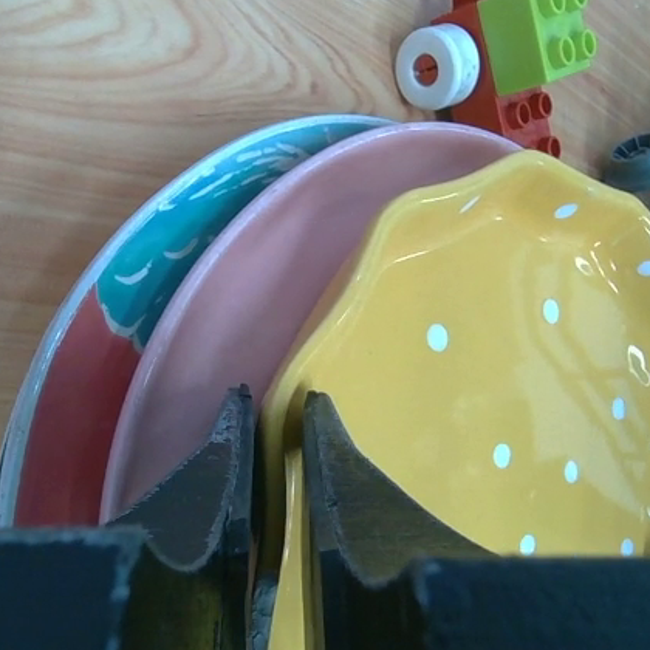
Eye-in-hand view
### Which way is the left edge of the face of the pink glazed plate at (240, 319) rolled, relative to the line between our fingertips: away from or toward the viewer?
Toward the viewer.

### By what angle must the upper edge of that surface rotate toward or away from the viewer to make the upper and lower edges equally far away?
Turn it away from the viewer by 2 degrees.

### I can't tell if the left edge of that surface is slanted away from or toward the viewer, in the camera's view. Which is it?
Toward the viewer.

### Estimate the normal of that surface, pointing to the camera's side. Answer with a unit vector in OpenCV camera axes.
(0.68, 0.04, -0.73)

